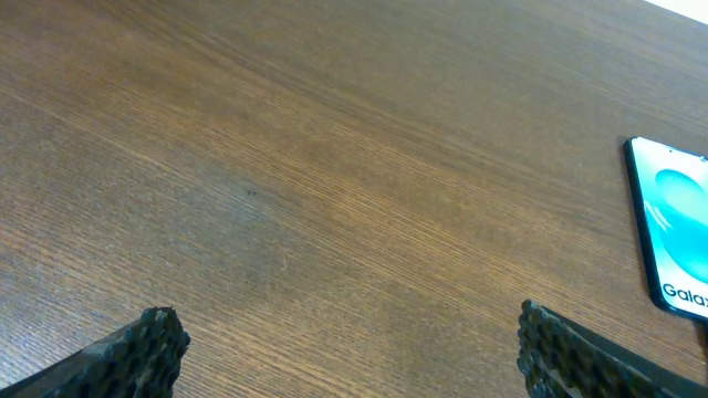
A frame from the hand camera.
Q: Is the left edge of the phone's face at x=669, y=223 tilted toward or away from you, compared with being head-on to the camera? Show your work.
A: Normal (right, down, forward): (0.15, -0.51, -0.85)
Result: Toward me
